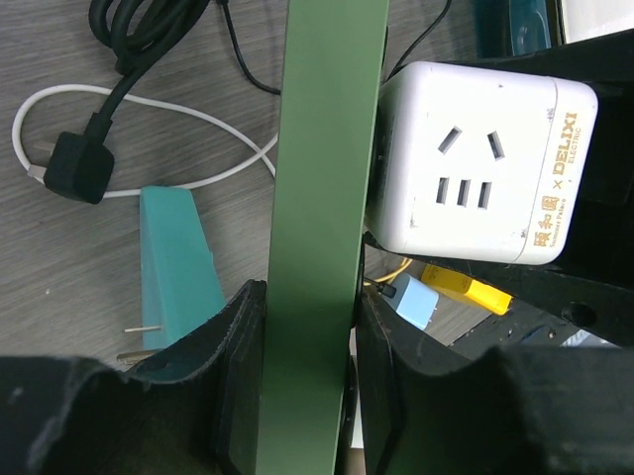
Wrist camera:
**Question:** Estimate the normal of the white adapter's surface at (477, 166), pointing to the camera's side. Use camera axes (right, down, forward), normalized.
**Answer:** x=0.08, y=0.22, z=-0.97

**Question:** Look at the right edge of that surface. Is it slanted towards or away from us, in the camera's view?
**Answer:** away

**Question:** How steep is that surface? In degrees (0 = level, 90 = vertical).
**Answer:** 24 degrees

